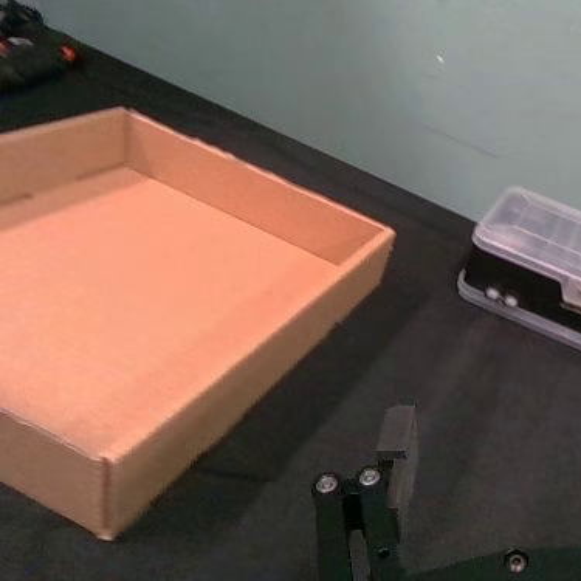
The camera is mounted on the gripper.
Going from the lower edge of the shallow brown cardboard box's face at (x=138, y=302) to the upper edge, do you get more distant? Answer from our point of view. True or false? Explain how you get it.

Normal (right, down, forward): (0.14, -0.79, -0.60)
Result: True

